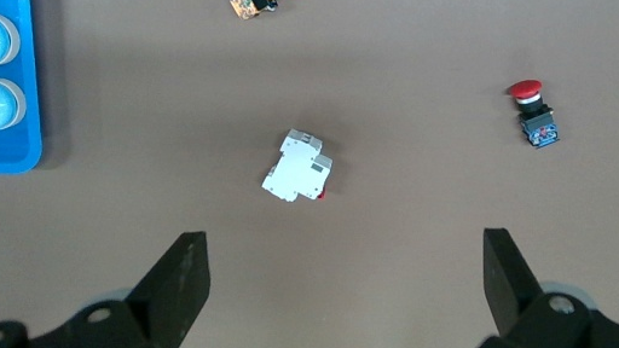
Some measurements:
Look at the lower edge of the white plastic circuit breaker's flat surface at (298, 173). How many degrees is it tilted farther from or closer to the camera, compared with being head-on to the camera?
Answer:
20° farther from the camera.
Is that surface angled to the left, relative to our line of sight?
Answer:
Yes.
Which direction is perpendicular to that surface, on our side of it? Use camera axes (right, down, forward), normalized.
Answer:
(-0.12, 0.35, -0.93)
